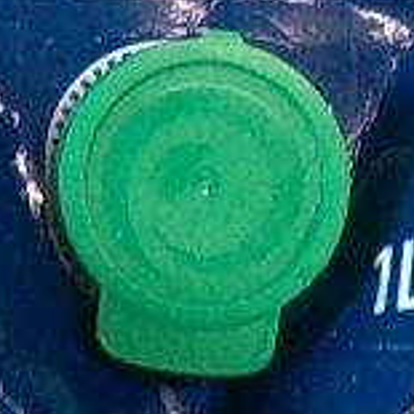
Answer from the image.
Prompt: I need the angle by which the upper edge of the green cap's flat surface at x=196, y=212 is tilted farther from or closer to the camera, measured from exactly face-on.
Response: 6 degrees closer

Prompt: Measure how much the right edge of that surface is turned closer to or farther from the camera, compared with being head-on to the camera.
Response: 8 degrees farther

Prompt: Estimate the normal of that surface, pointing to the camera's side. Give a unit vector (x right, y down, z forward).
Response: [0.15, 0.10, -0.98]

